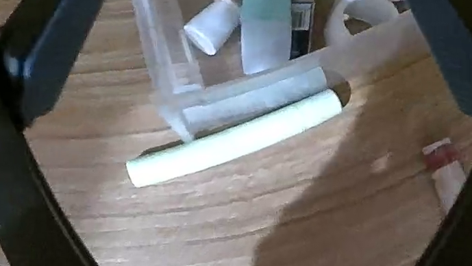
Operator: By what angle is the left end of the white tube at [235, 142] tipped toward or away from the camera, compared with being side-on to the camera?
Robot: 3 degrees toward.
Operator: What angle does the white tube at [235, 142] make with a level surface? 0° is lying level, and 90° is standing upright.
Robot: 0 degrees.
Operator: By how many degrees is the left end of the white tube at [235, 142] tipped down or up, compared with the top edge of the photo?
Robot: 20 degrees down.
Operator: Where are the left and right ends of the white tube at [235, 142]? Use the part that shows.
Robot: [128, 175] and [338, 98]
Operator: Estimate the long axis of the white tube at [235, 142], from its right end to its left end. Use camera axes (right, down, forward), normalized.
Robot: [-0.92, 0.39, -0.06]
